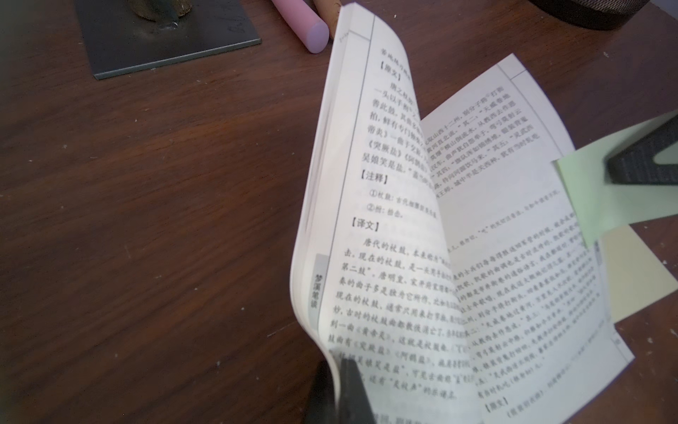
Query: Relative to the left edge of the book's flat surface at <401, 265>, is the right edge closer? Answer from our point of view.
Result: nope
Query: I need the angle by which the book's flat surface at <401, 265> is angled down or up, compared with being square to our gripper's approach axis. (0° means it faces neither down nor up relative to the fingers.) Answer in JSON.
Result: {"direction": "up", "degrees": 38}
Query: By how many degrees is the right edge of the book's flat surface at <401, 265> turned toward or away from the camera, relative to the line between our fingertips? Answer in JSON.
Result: {"direction": "away", "degrees": 22}
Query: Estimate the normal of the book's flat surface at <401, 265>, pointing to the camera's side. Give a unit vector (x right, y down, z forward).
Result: (0.38, -0.21, -0.90)
